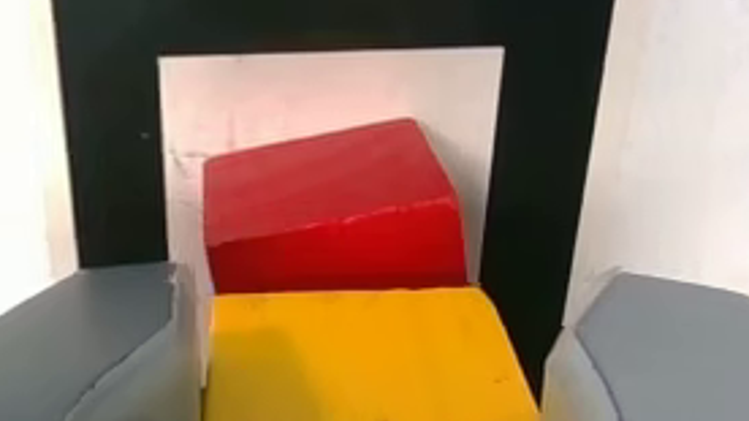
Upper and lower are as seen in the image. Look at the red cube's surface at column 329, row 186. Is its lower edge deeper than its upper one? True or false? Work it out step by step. Normal (right, down, forward): x=-0.14, y=-0.90, z=-0.42
Result: false
